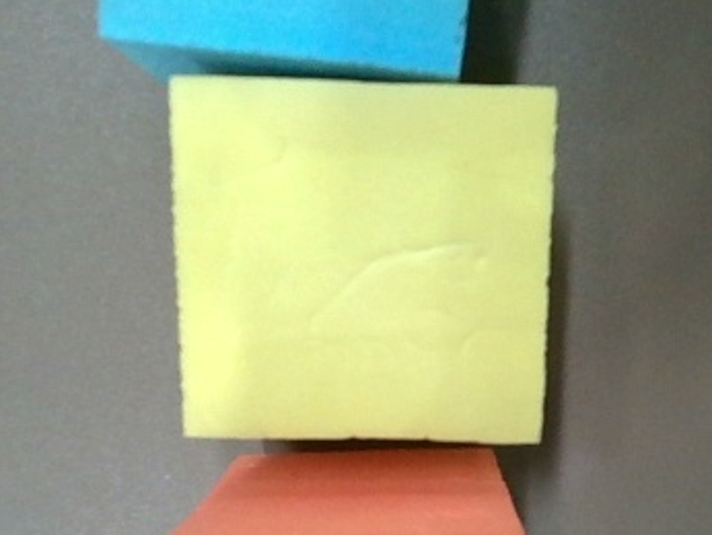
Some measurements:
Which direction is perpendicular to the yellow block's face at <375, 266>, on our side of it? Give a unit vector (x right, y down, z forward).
x=-0.03, y=-0.01, z=-1.00
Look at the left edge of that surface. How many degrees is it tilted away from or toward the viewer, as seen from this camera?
0°.
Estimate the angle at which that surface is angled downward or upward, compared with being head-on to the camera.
1° up.
